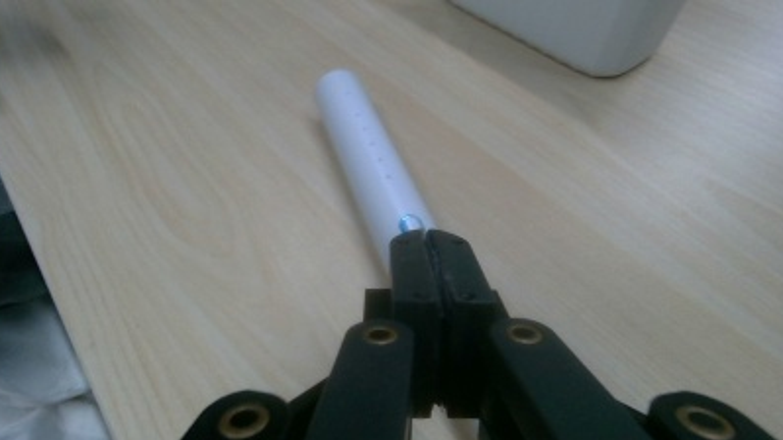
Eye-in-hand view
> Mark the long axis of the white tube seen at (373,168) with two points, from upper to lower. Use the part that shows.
(326,74) and (417,255)
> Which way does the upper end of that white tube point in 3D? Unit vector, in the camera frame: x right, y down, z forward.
[-0.36, -0.75, 0.55]
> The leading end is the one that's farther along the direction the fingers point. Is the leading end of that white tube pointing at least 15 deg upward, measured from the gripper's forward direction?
yes
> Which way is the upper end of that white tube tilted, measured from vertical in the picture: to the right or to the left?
to the left
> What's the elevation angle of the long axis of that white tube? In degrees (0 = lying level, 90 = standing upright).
0 deg
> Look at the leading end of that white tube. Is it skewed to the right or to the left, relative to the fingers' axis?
to the left
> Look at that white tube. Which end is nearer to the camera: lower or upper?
the lower end
